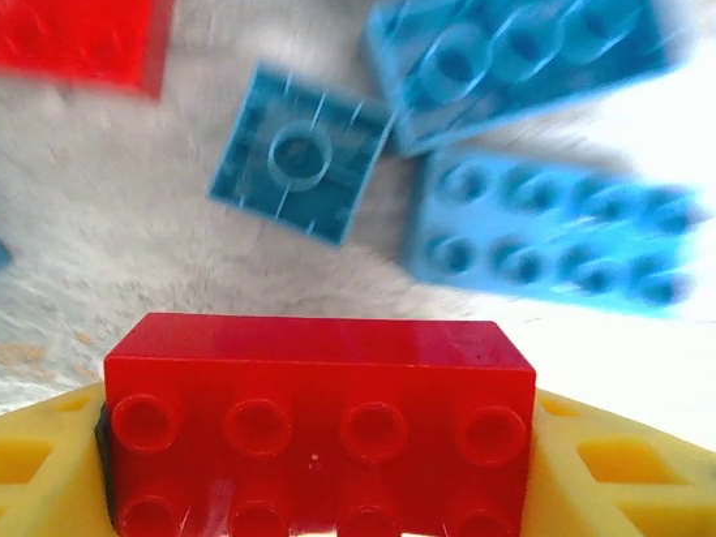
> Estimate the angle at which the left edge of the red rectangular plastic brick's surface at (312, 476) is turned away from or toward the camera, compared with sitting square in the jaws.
Away by 2 degrees.
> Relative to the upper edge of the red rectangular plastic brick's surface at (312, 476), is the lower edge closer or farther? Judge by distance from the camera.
Farther.
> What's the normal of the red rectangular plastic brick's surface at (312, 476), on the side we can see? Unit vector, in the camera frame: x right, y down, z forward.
x=0.05, y=0.17, z=-0.98
